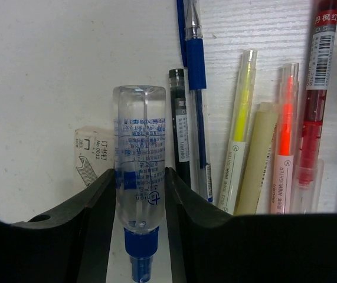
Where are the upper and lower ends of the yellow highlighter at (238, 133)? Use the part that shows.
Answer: (250, 50) and (225, 213)
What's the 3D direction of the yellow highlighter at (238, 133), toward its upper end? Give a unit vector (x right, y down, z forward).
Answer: [0.11, -0.99, -0.13]
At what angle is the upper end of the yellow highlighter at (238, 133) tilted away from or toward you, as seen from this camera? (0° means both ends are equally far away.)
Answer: toward me by 4°
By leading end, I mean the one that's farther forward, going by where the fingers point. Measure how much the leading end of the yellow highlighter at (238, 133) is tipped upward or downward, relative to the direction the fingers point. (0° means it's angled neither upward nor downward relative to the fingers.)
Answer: upward by 48°
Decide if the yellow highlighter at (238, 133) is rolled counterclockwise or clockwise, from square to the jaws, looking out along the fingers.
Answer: clockwise
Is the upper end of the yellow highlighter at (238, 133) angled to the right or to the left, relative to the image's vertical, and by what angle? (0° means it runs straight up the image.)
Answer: to the right by 9°
